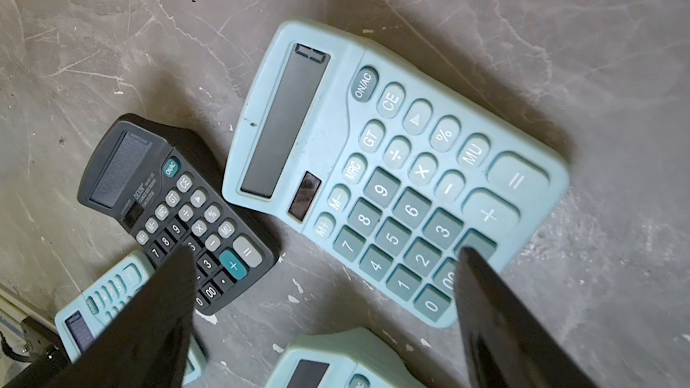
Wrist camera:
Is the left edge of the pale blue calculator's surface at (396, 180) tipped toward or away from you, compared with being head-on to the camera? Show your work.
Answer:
Normal (right, down, forward): (-0.32, 0.56, -0.77)
Result: away from me
